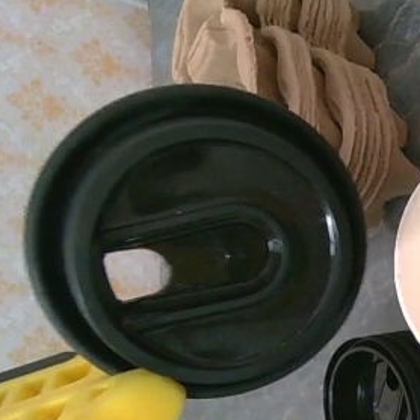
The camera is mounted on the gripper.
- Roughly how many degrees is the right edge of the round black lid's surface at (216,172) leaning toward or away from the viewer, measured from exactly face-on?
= 1 degree toward the viewer
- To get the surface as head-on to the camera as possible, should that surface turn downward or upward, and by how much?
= turn it 2 degrees upward
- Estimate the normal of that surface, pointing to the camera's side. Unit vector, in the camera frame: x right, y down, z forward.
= [-0.04, 0.08, -1.00]
